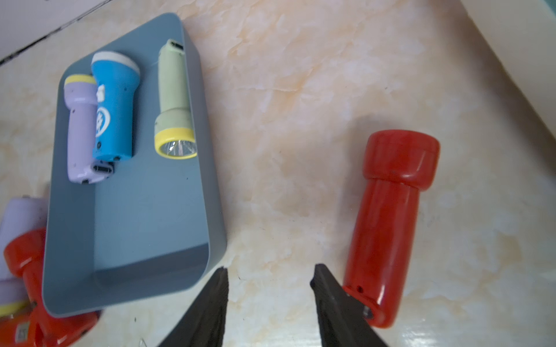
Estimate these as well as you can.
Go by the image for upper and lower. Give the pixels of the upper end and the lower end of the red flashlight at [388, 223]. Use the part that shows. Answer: [408, 130] and [366, 322]
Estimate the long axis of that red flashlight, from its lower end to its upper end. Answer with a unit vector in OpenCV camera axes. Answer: (0.27, -0.96, 0.07)
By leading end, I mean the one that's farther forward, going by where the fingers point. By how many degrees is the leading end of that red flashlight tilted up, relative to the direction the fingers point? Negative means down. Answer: 59
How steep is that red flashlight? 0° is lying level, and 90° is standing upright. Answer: 3°
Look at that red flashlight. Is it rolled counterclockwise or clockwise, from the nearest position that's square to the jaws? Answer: Clockwise
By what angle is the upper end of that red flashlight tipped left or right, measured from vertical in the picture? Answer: 12° right
